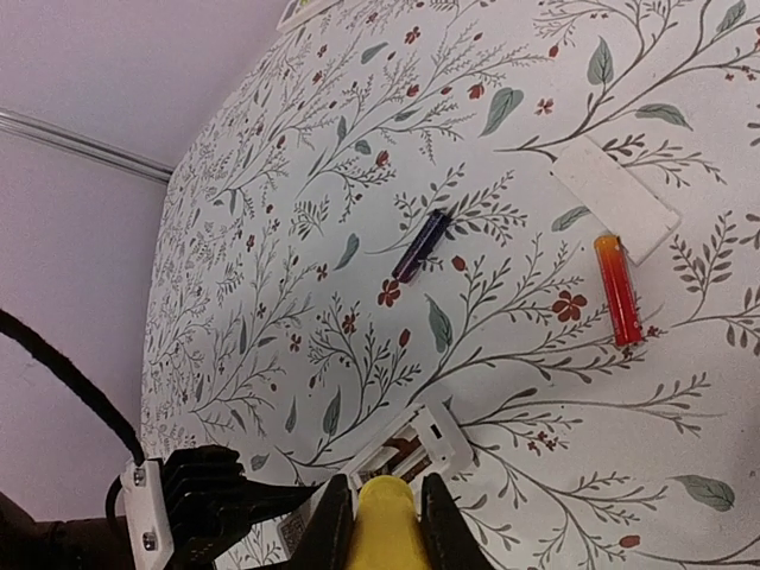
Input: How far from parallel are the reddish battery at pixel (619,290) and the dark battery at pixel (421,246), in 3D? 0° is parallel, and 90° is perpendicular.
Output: 53°
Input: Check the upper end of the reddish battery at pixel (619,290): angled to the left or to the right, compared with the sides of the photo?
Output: left
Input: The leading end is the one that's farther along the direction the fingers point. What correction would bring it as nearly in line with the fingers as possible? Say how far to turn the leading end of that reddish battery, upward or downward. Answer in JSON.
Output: {"turn": "down", "degrees": 45}
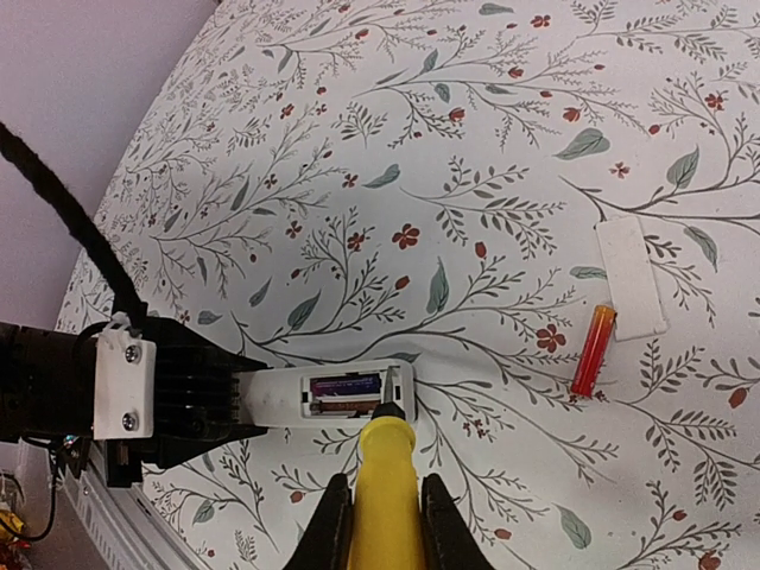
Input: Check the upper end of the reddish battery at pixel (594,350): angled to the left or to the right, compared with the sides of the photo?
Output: right
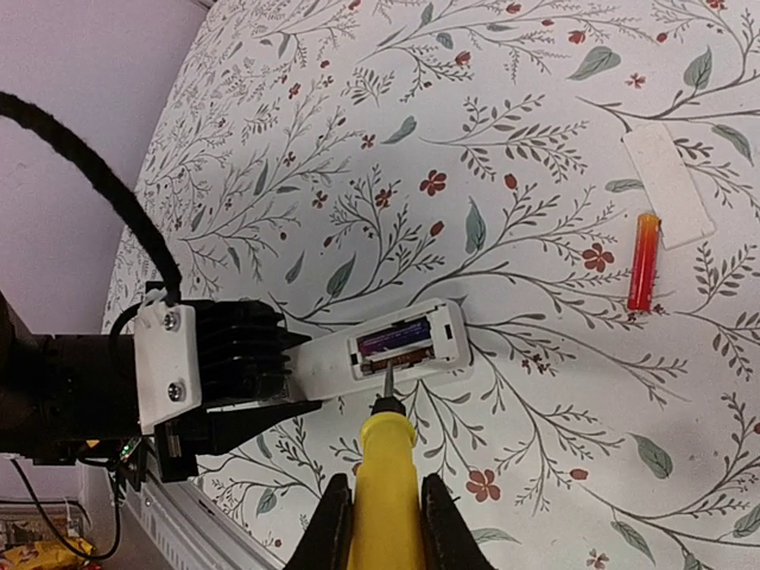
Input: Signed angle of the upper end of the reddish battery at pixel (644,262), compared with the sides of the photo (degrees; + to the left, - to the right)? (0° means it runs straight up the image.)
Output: -7
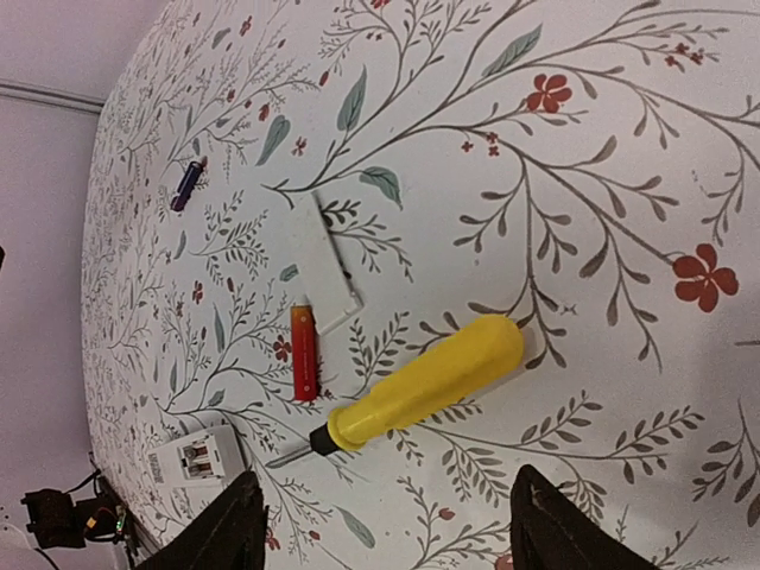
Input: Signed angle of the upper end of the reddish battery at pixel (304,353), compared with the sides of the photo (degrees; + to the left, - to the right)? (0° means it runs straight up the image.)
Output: 3
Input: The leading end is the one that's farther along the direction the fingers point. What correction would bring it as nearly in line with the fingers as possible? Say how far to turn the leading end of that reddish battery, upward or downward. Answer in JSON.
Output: {"turn": "down", "degrees": 59}
